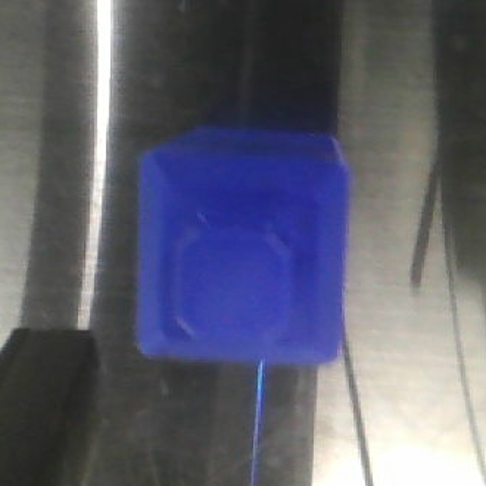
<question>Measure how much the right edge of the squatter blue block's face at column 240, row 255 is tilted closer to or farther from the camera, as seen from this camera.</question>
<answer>4 degrees closer</answer>
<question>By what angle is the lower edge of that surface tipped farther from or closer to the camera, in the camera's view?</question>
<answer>17 degrees farther</answer>
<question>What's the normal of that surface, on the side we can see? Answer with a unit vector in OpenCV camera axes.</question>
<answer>x=-0.06, y=0.28, z=-0.96</answer>
